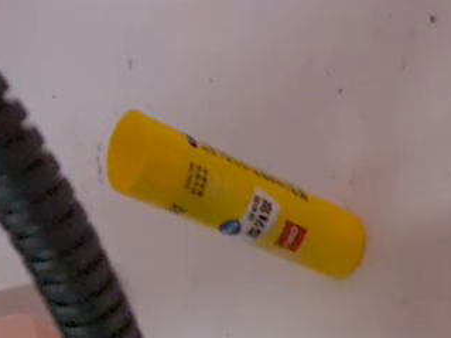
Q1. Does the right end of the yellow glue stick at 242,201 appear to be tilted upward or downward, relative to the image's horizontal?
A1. Downward.

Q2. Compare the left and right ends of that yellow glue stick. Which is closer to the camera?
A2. The left end.

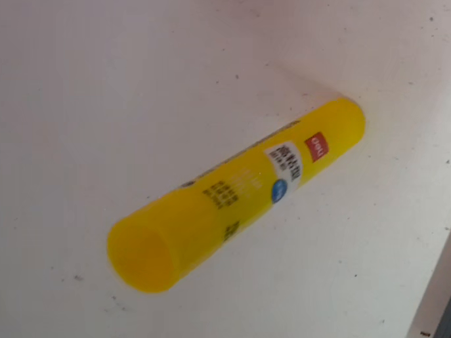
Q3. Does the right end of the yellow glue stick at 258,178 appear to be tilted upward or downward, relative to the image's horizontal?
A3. Upward.

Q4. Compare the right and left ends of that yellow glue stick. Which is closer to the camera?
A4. The left end.

